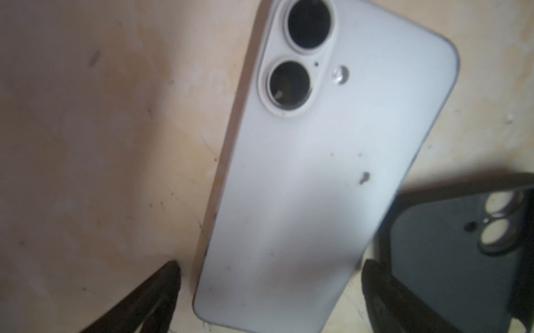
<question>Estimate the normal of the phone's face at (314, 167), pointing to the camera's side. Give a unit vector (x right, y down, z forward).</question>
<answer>[0.00, 0.30, -0.95]</answer>
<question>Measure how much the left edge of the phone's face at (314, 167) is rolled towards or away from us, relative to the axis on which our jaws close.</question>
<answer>0°</answer>
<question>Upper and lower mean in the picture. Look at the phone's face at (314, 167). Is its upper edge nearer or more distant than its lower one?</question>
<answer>Nearer</answer>
